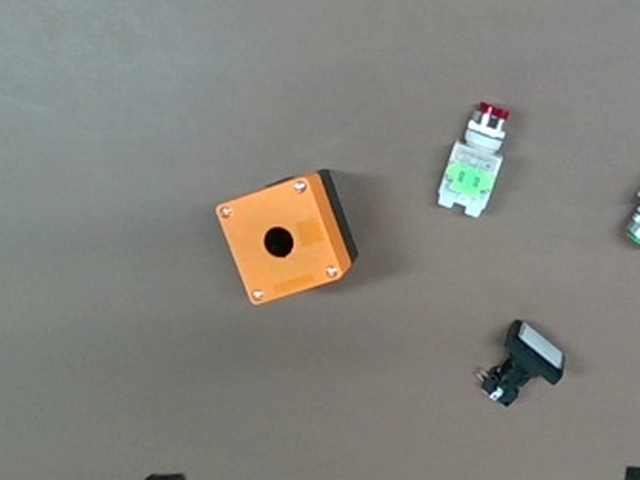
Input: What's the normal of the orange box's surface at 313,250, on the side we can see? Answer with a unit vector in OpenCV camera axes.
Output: [-0.23, 0.21, -0.95]
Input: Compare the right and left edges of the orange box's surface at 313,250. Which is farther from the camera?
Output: left
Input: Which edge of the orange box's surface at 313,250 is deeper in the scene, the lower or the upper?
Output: lower
